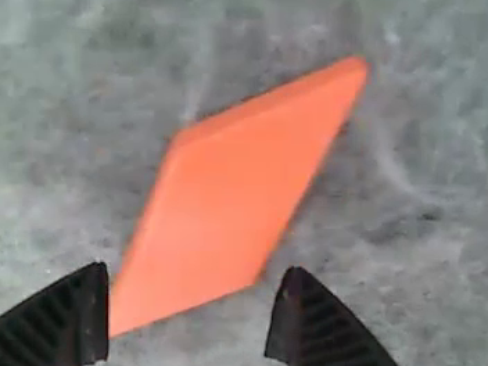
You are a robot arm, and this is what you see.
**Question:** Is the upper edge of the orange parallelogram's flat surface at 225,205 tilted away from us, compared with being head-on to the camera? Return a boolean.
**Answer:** false

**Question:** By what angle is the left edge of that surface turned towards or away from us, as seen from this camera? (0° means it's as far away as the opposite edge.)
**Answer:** 9° towards

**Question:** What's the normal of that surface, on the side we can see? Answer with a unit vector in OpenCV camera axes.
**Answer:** x=0.16, y=0.51, z=-0.84

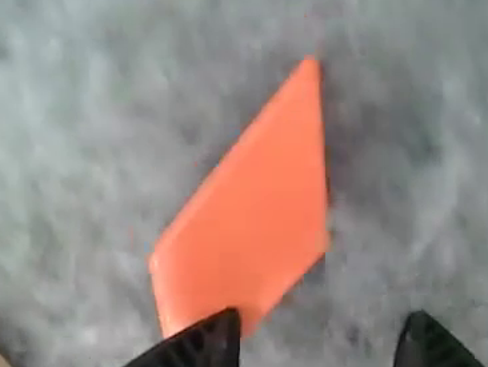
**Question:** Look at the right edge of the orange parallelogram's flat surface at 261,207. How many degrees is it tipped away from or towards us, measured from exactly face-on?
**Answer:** 3° towards

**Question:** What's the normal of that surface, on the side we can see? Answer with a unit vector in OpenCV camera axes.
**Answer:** x=-0.08, y=0.33, z=-0.94

